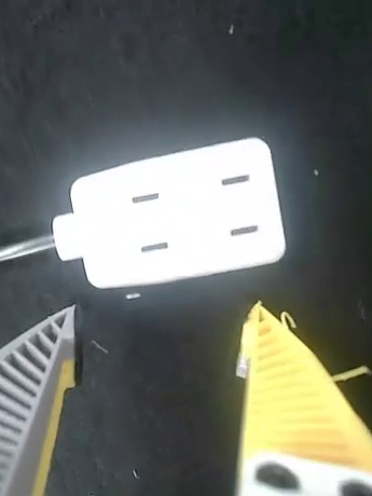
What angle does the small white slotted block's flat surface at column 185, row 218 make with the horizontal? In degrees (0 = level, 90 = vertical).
4 degrees
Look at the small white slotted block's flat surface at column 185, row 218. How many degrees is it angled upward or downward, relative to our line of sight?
up by 3 degrees
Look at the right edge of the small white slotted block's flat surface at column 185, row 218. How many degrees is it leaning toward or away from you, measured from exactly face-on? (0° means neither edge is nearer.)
0 degrees
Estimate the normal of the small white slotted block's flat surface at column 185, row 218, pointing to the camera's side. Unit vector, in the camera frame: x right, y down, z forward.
(0.00, 0.00, -1.00)
